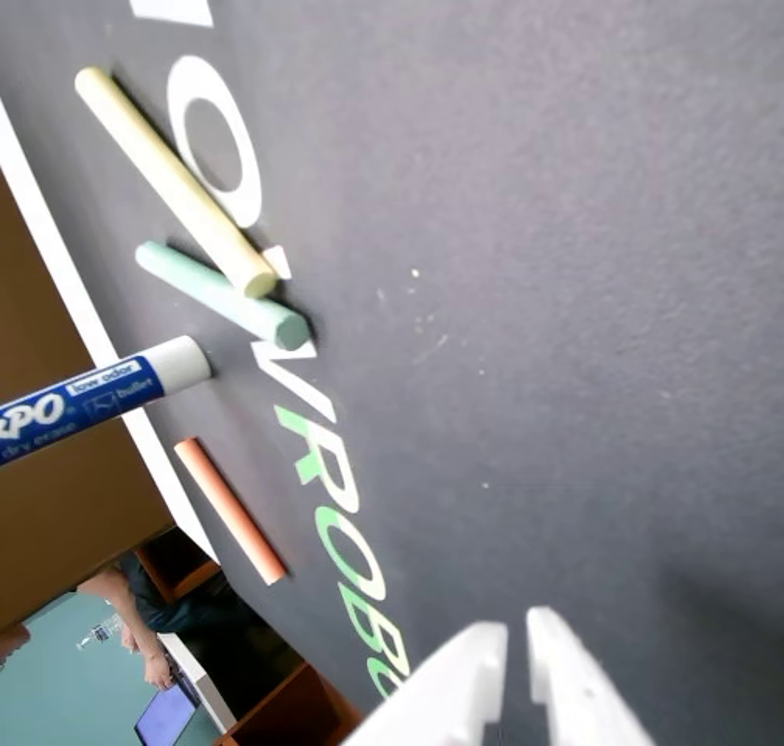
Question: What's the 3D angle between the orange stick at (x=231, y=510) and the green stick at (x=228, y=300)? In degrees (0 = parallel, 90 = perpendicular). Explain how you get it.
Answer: Ends: lower (x=279, y=579); upper (x=182, y=440)
Axis, upper to lower (right, down, forward): (0.57, 0.81, -0.15)
Other ends: right (x=308, y=346); left (x=137, y=247)
Other axis, left to right: (0.63, 0.35, -0.69)
Result: 42 degrees

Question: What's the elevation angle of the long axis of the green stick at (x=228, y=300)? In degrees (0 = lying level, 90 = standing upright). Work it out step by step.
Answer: Ends: left (x=137, y=247); right (x=308, y=346)
Axis, right to left (right, down, forward): (-0.63, -0.35, 0.69)
Up: (-0.75, 0.42, -0.52)
Result: 2 degrees

